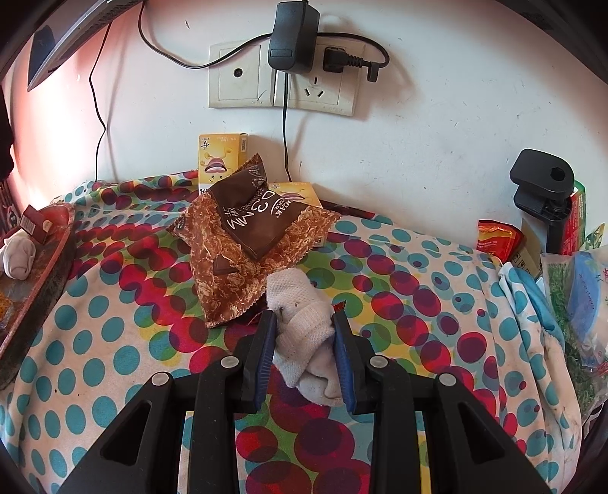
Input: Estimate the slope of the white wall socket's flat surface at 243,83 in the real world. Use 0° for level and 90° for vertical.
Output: 89°
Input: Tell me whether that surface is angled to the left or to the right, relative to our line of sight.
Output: To the left
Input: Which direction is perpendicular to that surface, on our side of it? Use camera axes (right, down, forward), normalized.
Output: [-0.24, 0.60, -0.76]
